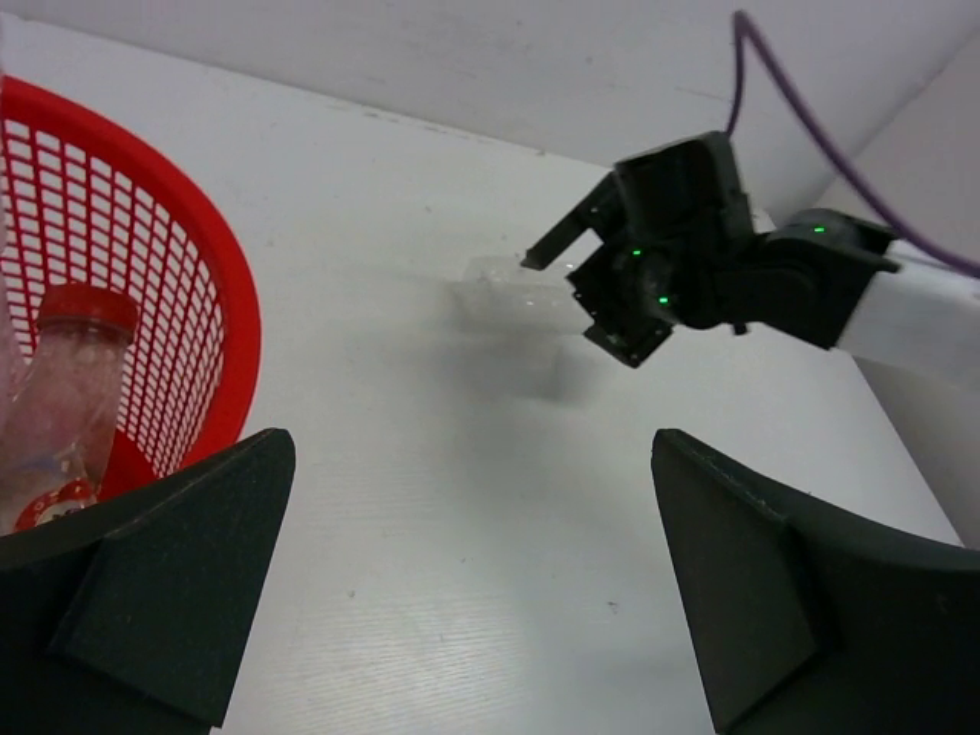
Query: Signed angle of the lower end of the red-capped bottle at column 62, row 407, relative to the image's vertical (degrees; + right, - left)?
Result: -16
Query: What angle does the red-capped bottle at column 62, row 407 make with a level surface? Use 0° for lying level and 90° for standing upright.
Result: 21°.
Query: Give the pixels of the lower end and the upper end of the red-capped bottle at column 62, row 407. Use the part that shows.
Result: column 25, row 536 and column 97, row 287
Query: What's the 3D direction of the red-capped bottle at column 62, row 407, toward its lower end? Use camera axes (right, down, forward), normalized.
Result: x=-0.10, y=0.96, z=-0.27
